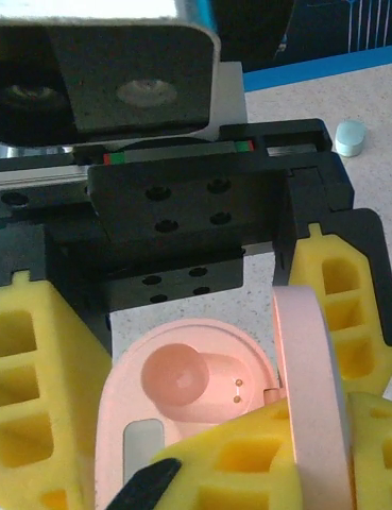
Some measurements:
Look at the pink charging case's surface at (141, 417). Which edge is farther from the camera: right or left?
Left.

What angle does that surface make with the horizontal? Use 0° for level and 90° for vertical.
18°.

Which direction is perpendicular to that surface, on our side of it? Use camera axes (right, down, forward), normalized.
x=-0.12, y=-0.35, z=-0.93

